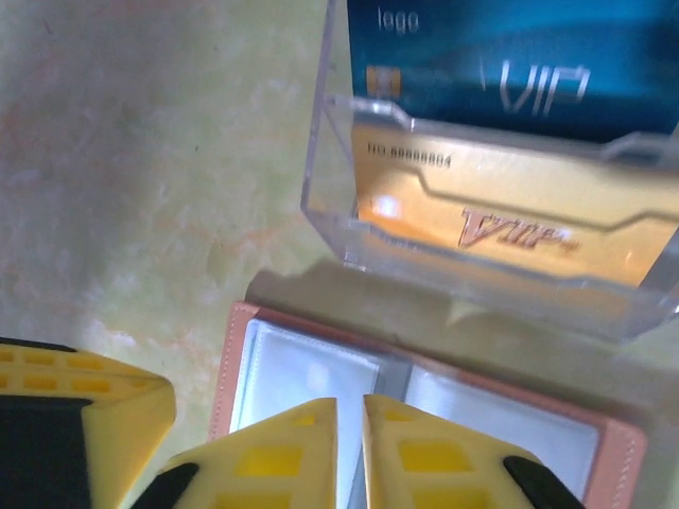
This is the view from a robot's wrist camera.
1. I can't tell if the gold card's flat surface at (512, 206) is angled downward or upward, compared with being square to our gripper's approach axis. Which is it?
downward
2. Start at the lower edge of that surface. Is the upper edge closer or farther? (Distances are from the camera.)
closer
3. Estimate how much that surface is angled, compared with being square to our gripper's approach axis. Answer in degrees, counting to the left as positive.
28
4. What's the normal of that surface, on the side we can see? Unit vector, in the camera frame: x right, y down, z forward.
x=-0.44, y=0.66, z=-0.61
